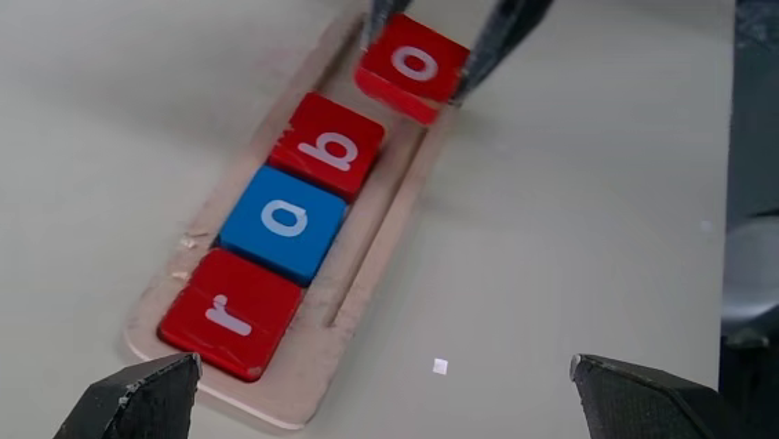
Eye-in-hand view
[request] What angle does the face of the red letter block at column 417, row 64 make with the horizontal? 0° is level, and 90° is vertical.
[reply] 5 deg
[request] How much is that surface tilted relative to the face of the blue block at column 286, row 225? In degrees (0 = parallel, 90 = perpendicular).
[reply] 5 deg
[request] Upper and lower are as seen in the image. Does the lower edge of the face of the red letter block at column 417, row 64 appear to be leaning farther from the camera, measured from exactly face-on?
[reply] no
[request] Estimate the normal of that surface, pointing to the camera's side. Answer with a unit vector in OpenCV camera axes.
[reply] (0.24, -0.46, -0.85)
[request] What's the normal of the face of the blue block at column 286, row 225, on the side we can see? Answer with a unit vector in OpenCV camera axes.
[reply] (0.25, -0.53, -0.81)
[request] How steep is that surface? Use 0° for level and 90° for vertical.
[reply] 0 deg
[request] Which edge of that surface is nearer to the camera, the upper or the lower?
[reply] lower
